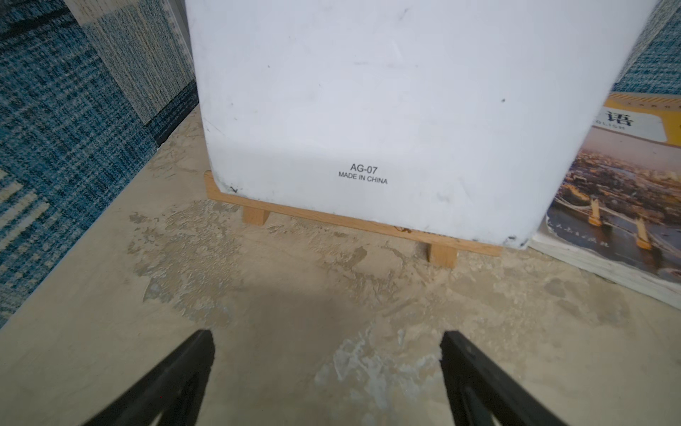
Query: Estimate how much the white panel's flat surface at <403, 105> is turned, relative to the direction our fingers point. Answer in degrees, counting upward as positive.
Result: 0
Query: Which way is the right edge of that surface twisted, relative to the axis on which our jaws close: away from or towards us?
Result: Towards.
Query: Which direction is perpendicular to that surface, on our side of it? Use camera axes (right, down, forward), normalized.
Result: [-0.18, 0.46, -0.87]
